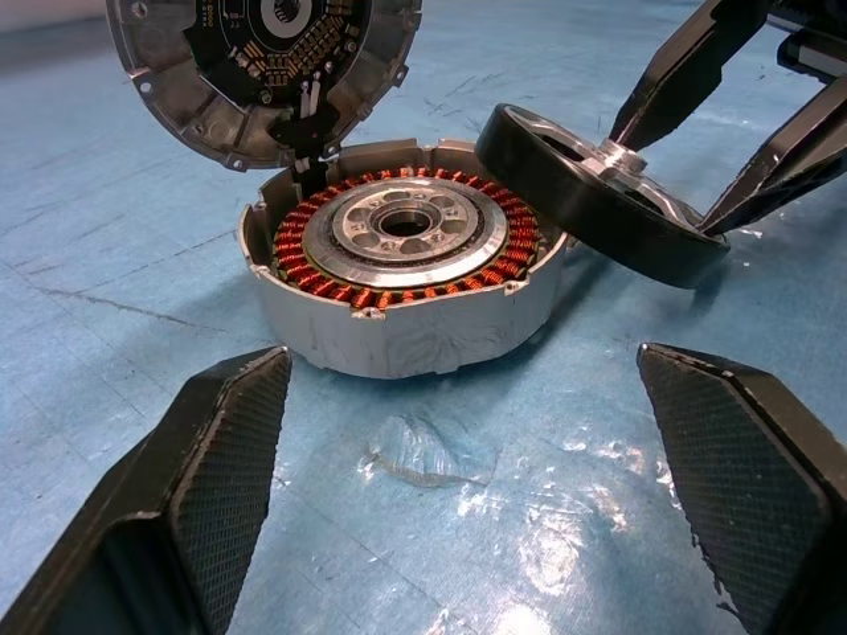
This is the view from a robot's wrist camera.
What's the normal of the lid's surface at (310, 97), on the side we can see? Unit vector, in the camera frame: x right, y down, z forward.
x=0.65, y=0.53, z=-0.54
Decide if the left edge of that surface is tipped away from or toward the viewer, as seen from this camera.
Toward the viewer.
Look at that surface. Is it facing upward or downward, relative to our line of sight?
Downward.
